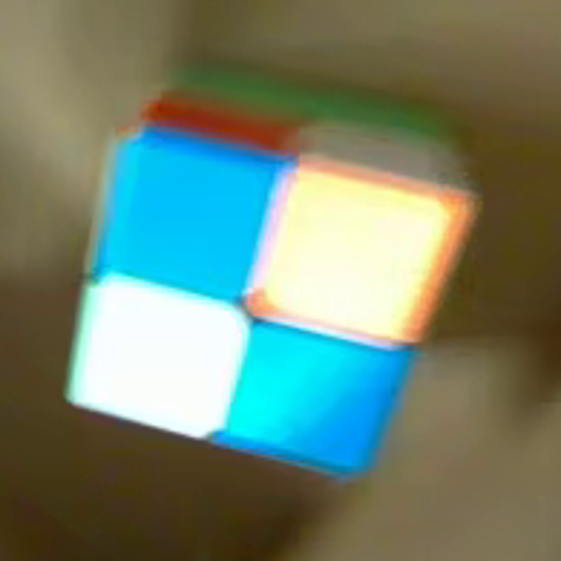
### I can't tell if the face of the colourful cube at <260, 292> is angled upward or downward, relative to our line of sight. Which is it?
Downward

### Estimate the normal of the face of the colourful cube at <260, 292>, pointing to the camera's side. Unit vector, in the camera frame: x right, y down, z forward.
[-0.04, 0.39, -0.92]

